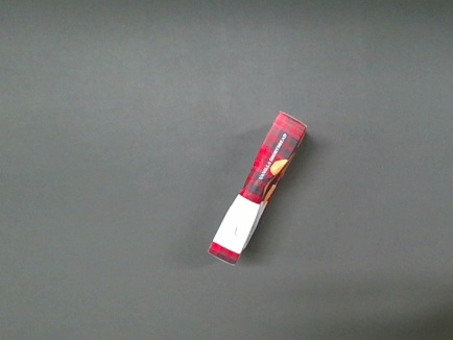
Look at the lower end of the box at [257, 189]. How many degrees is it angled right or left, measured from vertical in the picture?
27° left
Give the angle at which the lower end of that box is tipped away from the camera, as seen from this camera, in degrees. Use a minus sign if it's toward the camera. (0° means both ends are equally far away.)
4
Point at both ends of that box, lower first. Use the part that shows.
[220, 260] and [294, 118]
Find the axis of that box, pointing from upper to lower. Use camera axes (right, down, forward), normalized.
[-0.45, 0.89, 0.06]
